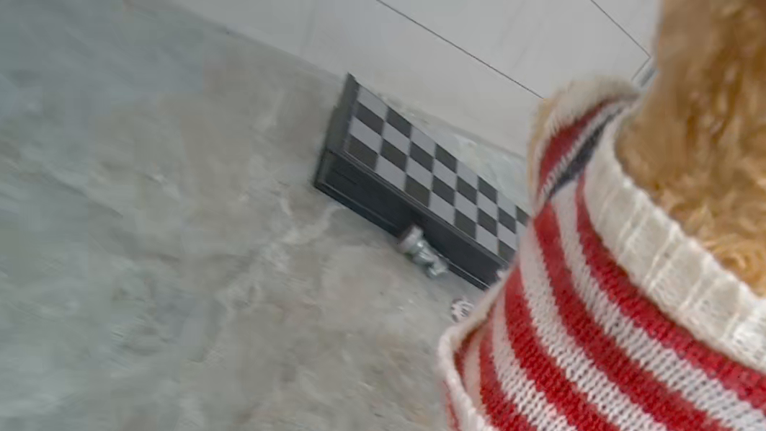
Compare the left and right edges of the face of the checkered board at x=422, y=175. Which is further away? the right edge
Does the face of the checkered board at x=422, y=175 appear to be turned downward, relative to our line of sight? no
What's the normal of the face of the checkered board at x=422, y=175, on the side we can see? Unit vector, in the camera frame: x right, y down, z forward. x=0.46, y=-0.67, z=-0.58
